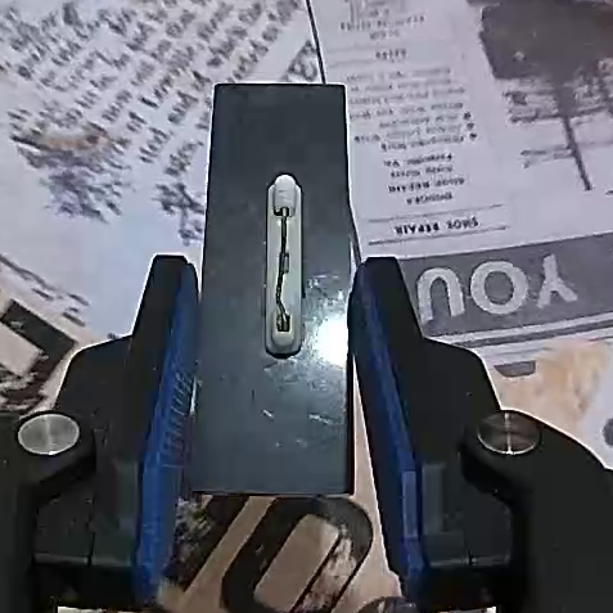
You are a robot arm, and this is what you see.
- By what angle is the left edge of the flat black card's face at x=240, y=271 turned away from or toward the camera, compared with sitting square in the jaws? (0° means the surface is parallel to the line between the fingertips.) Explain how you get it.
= Normal (right, down, forward): [0.07, -0.33, -0.94]
Line between the fingertips: [1.00, -0.01, 0.06]
Result: Toward by 1°
